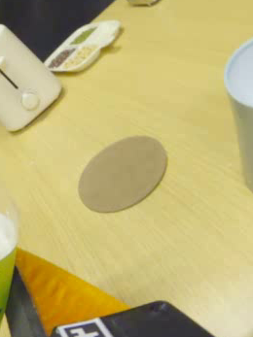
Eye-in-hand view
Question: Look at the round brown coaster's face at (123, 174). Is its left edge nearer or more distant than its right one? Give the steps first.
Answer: Normal (right, down, forward): x=-0.41, y=-0.66, z=-0.63
Result: More distant.

